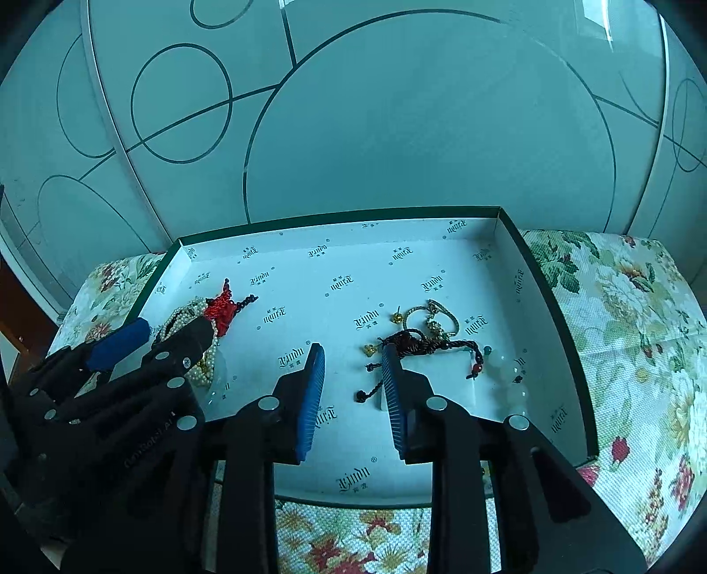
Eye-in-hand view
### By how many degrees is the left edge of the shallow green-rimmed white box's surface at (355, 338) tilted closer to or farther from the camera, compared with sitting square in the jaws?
8 degrees farther.

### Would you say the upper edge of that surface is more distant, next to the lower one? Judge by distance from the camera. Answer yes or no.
Yes.

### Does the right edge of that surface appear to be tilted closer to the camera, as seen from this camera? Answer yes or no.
Yes.

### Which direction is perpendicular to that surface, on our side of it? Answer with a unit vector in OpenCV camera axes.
[-0.14, -0.66, -0.74]

